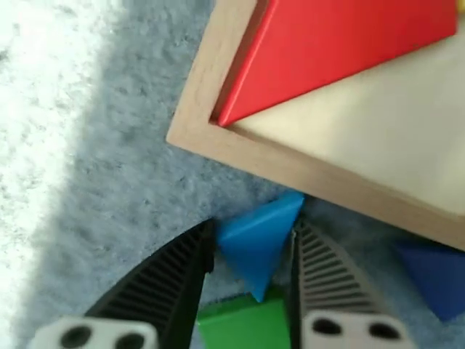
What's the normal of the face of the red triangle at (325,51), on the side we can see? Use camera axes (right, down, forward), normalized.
(0.03, 0.39, -0.92)
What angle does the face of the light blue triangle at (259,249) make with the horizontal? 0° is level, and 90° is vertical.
1°.
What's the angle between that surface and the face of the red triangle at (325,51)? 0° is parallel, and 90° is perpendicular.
2°.
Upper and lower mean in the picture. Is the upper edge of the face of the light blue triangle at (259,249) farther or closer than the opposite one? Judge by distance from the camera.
Closer.
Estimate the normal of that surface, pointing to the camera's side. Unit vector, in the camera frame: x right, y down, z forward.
(0.01, 0.42, -0.91)
